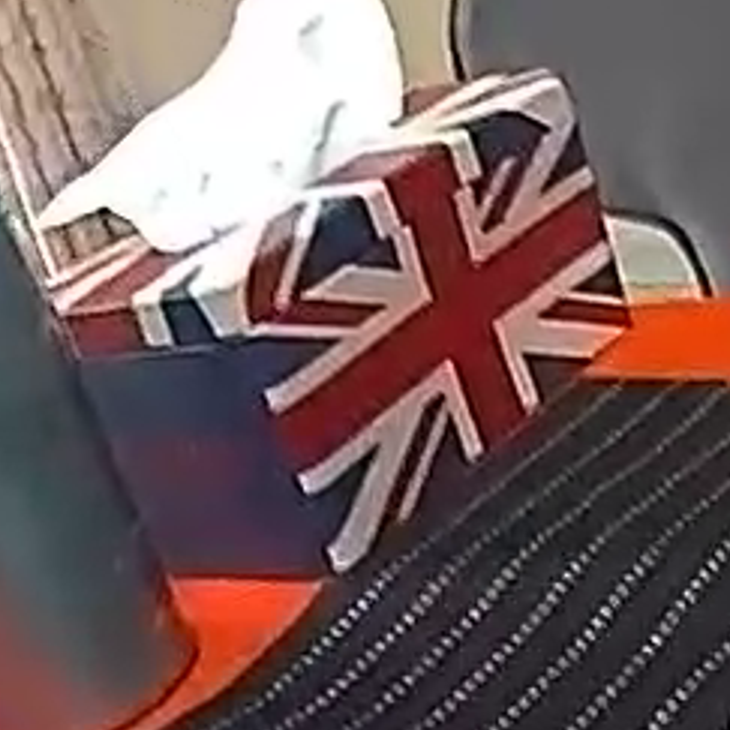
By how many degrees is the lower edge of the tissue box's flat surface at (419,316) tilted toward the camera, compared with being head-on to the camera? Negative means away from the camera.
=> 3
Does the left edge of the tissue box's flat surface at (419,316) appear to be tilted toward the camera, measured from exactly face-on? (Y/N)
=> Y
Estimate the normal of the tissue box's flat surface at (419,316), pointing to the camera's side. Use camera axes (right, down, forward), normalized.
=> x=0.72, y=-0.02, z=-0.69
